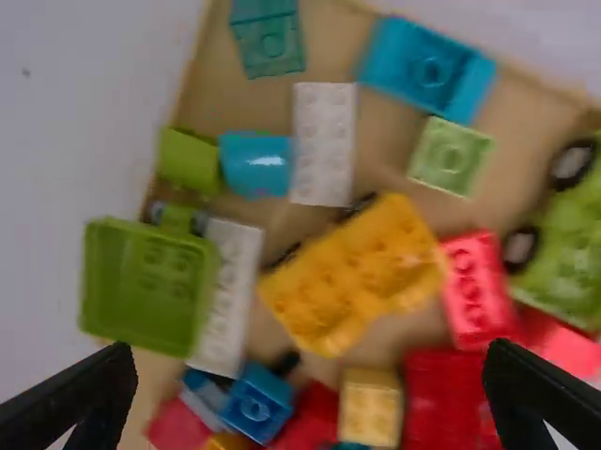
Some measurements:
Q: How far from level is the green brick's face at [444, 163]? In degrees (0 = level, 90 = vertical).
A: 6 degrees
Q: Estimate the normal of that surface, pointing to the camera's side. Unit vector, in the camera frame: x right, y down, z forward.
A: [-0.19, 0.29, -0.94]
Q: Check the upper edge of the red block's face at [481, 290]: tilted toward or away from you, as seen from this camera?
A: toward
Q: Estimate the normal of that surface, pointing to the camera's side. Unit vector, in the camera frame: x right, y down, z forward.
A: [-0.33, 0.18, -0.93]
